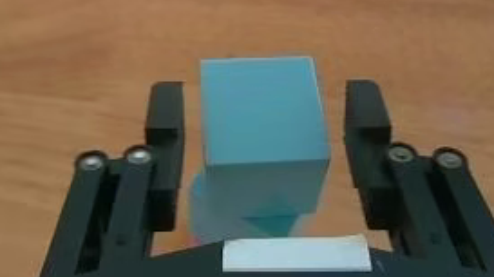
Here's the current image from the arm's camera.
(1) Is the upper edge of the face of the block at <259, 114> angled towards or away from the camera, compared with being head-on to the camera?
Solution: away from the camera
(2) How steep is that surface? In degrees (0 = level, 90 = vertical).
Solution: 5°
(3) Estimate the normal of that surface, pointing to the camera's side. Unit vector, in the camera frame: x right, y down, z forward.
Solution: [-0.02, -0.46, -0.89]
